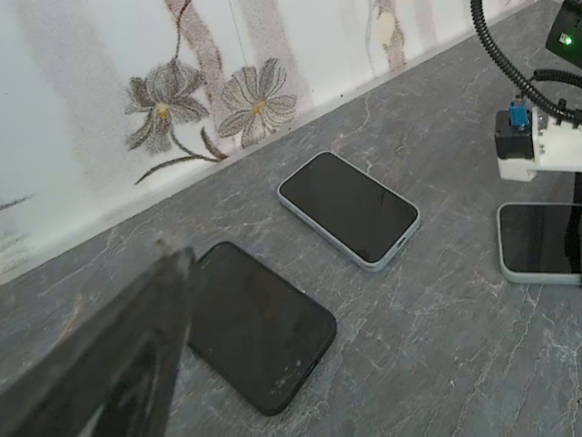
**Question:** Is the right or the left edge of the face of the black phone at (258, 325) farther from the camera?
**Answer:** left

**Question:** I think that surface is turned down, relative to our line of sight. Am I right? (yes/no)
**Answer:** no

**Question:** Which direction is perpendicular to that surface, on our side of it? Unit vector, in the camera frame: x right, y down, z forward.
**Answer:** [-0.21, -0.66, -0.72]

